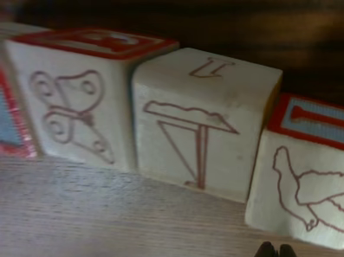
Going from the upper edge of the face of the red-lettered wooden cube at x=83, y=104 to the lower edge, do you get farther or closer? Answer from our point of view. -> farther
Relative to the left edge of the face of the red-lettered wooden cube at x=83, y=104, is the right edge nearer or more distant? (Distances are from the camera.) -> nearer
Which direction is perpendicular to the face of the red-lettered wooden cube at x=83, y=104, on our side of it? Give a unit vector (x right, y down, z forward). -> (-0.45, 0.42, -0.79)
